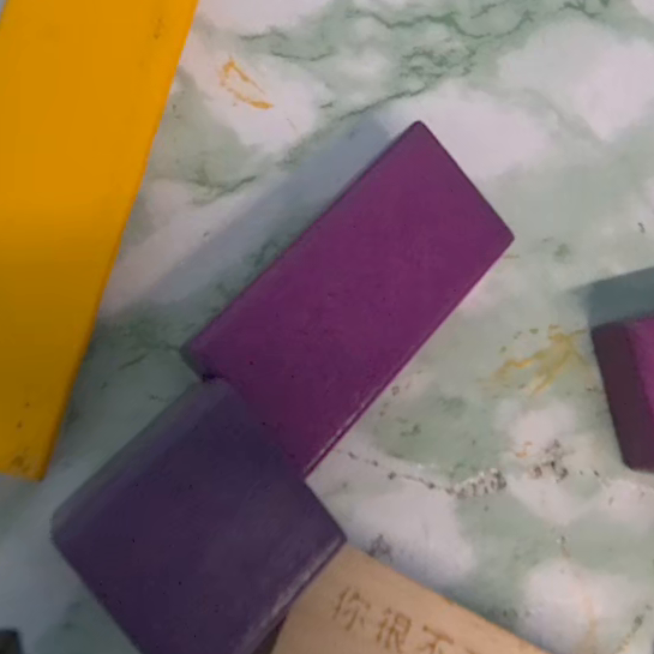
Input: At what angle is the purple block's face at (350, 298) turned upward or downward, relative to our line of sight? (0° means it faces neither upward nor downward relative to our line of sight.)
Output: 7 degrees up
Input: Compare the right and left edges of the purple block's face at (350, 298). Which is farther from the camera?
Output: right
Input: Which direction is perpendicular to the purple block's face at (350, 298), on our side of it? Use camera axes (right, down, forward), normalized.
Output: x=0.33, y=-0.08, z=-0.94
